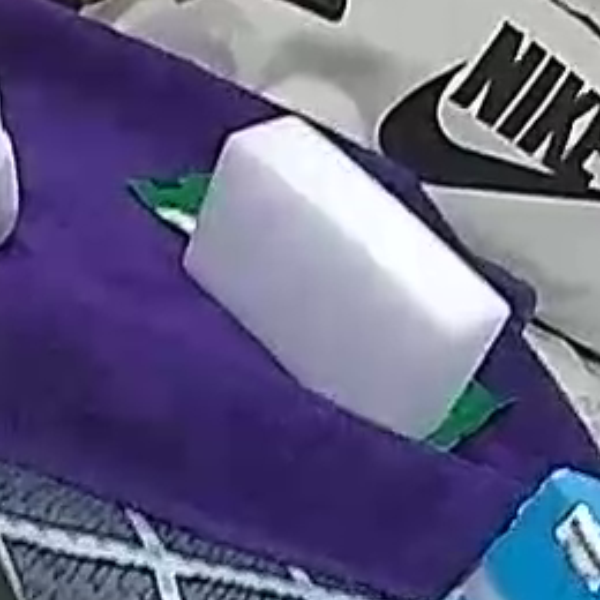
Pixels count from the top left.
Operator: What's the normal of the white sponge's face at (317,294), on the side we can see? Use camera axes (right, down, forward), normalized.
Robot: [-0.61, 0.22, -0.76]
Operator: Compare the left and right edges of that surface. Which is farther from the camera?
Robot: the left edge
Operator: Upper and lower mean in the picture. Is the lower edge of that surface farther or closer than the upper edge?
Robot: farther
